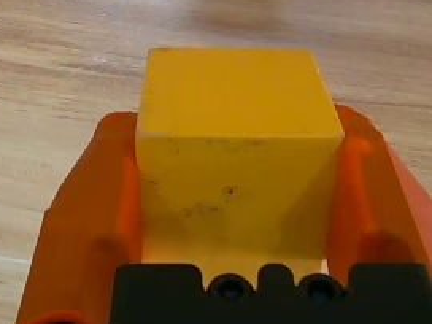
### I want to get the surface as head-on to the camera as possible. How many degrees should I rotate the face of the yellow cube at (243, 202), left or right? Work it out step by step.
Normal (right, down, forward): [0.03, 0.62, -0.78]
Result: Turn it left by 5 deg

